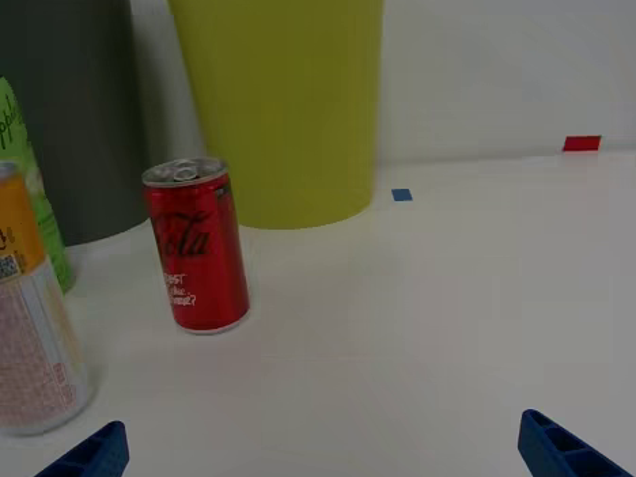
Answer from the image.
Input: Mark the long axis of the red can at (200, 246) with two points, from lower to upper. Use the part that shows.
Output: (217, 331) and (183, 159)
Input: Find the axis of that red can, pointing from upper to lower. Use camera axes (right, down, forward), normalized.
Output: x=0.08, y=0.91, z=0.40
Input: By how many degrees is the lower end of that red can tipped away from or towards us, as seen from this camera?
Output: away by 24°
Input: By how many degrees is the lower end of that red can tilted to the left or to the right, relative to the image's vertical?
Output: right by 11°
